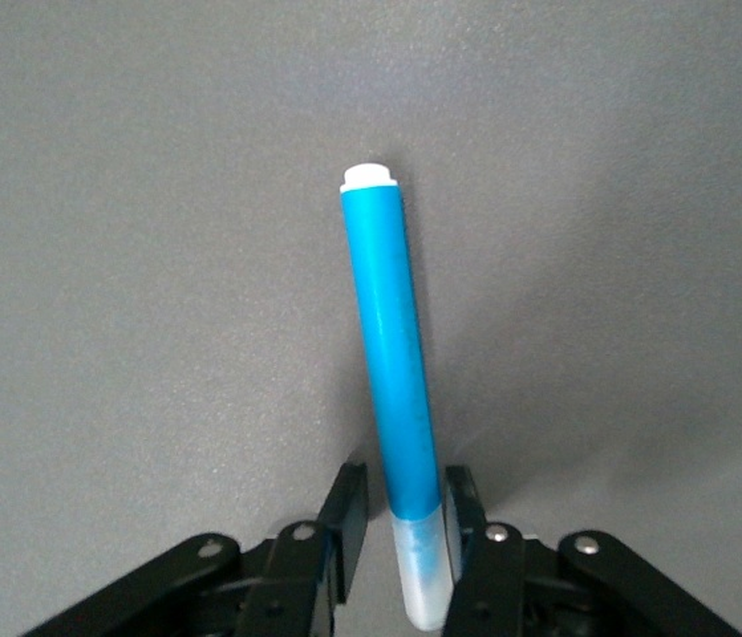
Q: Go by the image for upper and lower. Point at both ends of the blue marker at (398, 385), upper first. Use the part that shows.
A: (364, 164) and (437, 629)
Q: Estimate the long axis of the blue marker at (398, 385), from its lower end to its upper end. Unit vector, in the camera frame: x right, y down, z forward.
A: x=-0.16, y=-0.98, z=-0.13
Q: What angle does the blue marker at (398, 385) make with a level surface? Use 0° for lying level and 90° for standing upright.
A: 0 degrees
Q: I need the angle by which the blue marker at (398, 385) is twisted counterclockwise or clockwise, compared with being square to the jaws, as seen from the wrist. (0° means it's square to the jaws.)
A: CCW by 7 degrees
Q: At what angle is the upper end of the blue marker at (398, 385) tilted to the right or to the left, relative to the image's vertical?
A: Left by 9 degrees
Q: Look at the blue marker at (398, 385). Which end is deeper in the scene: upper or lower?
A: Lower
